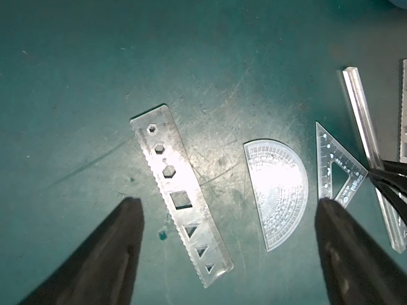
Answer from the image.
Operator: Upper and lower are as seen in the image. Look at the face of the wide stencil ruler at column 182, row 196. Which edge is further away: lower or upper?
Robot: lower
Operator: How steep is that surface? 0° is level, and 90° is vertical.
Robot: 1 degree
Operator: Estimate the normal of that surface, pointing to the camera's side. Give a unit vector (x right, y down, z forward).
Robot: (0.18, 0.38, -0.91)
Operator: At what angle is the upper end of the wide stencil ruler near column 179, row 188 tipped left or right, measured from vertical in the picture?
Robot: left by 23 degrees
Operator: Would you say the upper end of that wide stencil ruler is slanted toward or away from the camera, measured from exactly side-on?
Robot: toward
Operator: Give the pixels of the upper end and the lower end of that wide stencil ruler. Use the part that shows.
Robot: column 147, row 112 and column 218, row 279
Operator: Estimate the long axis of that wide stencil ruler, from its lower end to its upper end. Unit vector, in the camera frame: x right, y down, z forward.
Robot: (-0.37, -0.83, -0.42)
